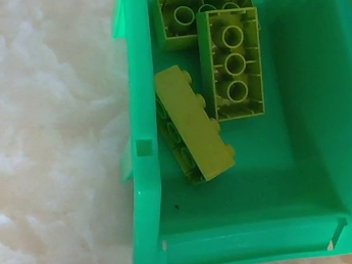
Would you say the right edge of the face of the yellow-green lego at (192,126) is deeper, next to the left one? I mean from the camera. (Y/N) Y
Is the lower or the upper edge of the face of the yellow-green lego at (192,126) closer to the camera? lower
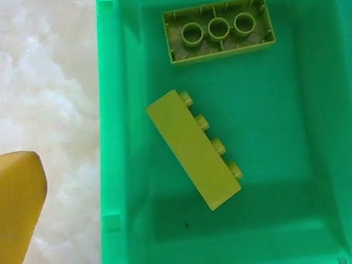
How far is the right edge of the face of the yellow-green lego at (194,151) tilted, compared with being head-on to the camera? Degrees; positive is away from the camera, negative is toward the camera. 0
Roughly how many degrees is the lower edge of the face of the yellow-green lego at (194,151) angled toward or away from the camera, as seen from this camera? away by 3 degrees
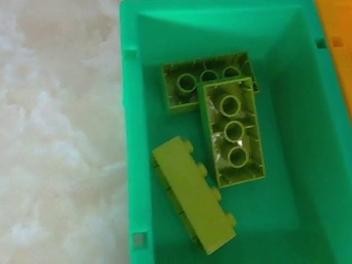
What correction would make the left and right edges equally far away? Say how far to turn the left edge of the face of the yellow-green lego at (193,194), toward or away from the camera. turn it away from the camera by 8 degrees
